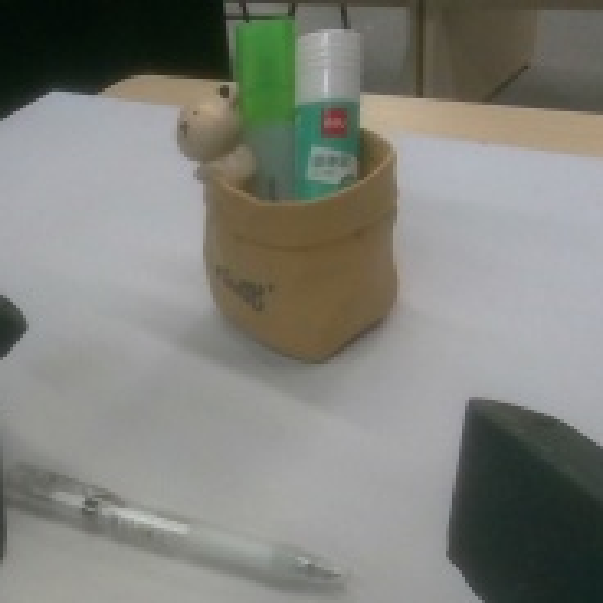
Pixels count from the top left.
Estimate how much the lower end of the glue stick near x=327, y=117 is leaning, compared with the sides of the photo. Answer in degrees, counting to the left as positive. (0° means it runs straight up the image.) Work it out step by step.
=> Ends: lower x=326, y=198; upper x=328, y=30
Result: 1
